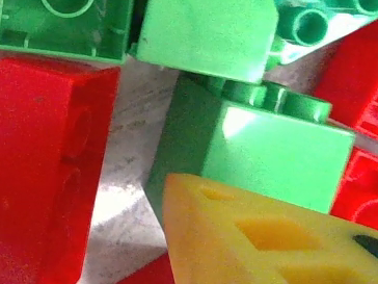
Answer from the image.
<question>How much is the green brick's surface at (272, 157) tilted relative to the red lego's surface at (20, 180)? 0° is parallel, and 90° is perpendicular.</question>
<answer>22 deg</answer>
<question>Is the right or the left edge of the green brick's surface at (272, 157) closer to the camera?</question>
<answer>Left</answer>
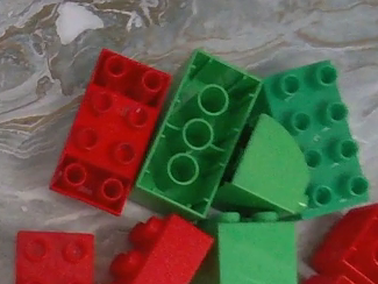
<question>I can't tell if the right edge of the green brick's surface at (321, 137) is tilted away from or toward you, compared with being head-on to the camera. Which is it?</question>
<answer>Away</answer>
